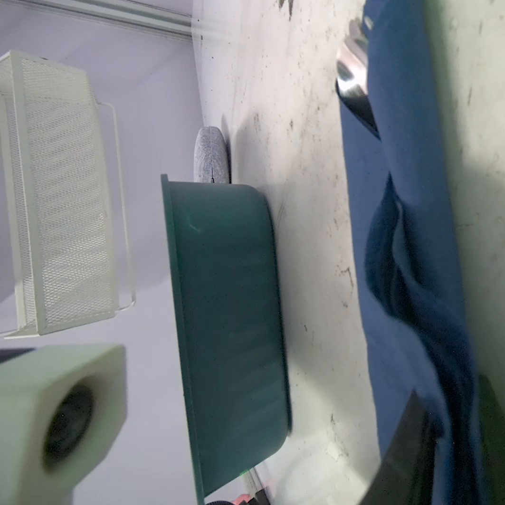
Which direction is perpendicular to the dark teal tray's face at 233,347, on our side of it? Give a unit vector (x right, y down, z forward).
(0.36, 0.10, -0.93)

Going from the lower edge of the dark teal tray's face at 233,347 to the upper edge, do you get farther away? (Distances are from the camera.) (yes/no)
No.

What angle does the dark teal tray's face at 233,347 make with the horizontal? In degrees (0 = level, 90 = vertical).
79°.

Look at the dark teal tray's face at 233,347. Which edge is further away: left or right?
The right edge.

